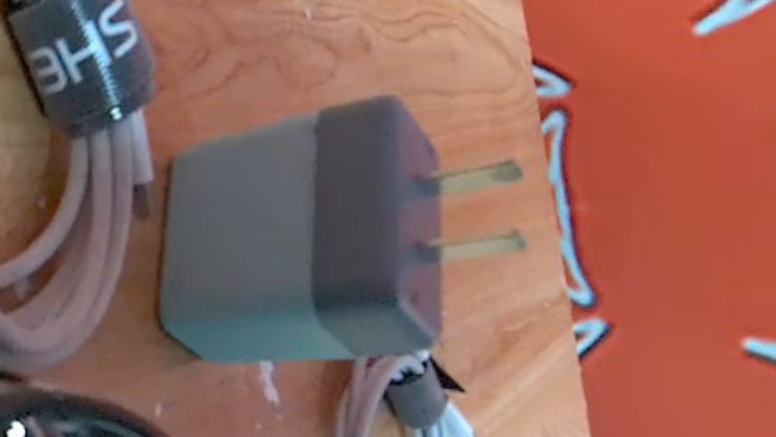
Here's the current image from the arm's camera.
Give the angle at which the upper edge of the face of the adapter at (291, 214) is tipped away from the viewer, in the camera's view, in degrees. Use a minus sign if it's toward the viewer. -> 24
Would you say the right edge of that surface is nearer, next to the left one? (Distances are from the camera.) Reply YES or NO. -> YES
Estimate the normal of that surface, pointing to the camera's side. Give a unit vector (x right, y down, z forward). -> [-0.29, -0.37, -0.88]
